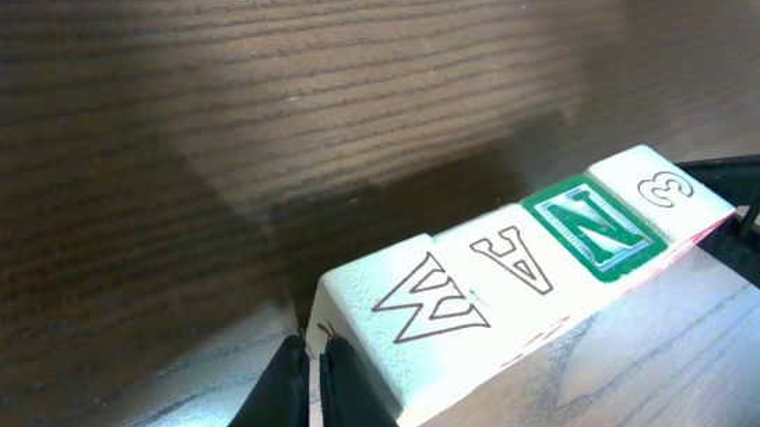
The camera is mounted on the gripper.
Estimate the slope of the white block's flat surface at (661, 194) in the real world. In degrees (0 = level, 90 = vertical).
37 degrees
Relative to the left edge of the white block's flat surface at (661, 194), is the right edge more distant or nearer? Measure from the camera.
more distant
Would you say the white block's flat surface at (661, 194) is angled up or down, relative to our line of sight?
up
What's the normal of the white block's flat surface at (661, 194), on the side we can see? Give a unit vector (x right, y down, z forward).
x=0.33, y=-0.53, z=-0.78
